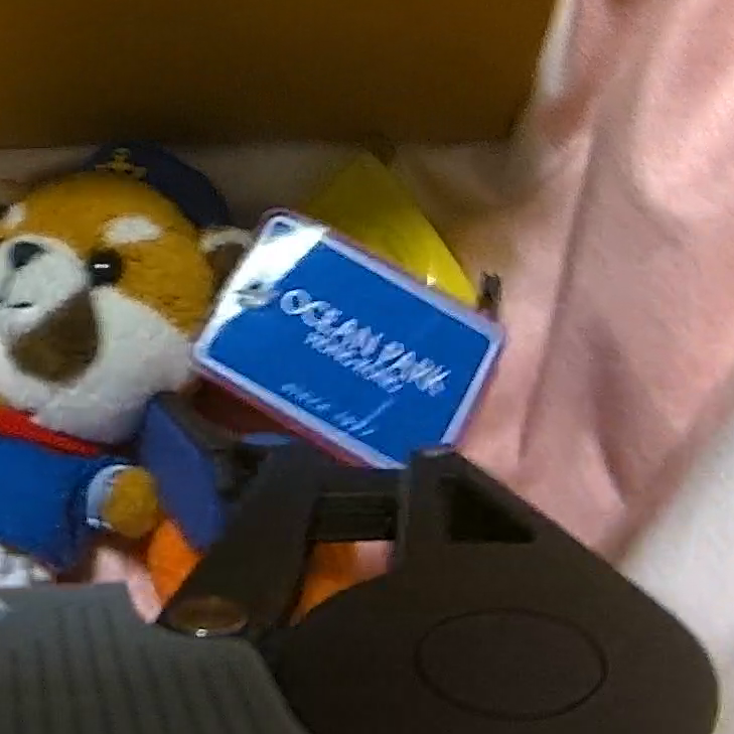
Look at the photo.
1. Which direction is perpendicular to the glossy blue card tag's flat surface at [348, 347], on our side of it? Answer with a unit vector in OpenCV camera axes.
[0.13, -0.21, -0.97]
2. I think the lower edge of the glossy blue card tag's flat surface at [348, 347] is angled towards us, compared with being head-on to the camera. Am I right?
yep
